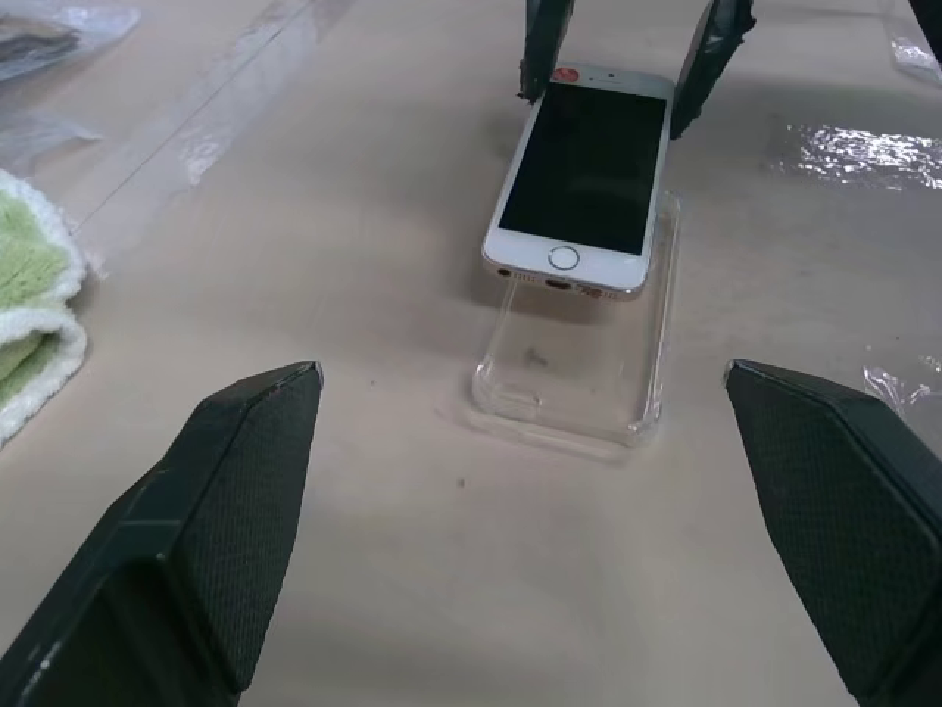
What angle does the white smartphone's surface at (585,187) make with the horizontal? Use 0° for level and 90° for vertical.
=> 4 degrees
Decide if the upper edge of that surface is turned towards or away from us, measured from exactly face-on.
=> Away
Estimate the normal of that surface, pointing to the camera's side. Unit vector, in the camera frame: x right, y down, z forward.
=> x=-0.02, y=-0.54, z=-0.84
